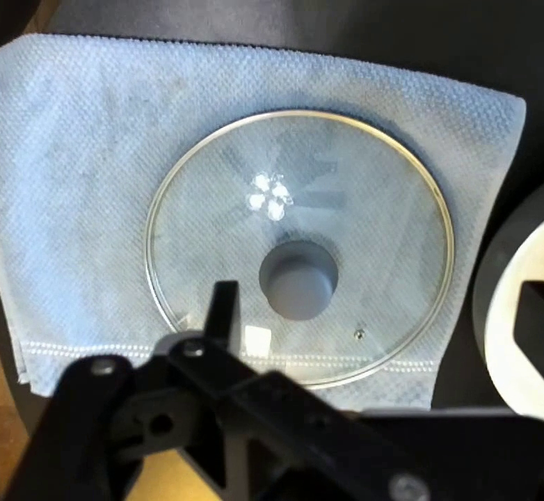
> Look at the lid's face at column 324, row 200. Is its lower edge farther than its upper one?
yes
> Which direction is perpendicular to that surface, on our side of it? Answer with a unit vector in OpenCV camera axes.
[-0.05, 0.40, -0.91]
